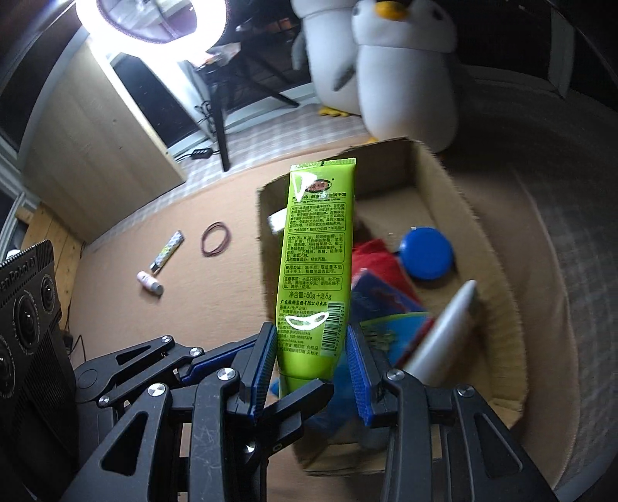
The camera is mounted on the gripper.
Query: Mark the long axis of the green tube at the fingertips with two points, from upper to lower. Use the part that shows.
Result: (x=325, y=155) and (x=305, y=399)
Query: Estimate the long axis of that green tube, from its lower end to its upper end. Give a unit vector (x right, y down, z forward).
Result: x=0.09, y=-0.95, z=0.30
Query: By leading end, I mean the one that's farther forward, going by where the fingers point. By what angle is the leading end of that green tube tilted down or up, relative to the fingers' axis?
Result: Up by 62°
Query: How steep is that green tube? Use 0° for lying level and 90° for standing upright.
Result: 7°
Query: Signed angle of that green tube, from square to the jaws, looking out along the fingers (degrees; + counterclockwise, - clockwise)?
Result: -6
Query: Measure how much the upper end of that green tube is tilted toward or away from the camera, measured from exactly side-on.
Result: Away by 15°
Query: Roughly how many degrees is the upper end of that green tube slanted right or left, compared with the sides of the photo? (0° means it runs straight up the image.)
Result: Right by 5°
